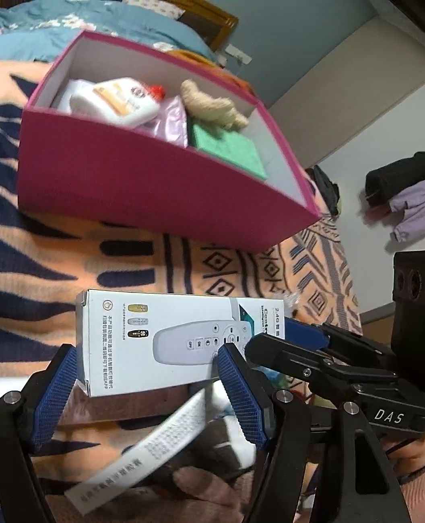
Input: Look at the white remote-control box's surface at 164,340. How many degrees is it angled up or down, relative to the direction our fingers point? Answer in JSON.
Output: {"direction": "up", "degrees": 25}
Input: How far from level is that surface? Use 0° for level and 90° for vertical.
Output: 10 degrees
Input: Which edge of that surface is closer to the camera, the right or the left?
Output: left
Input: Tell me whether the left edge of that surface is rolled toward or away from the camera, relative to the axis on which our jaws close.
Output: toward
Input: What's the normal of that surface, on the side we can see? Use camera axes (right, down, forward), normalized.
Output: (0.68, -0.21, -0.70)
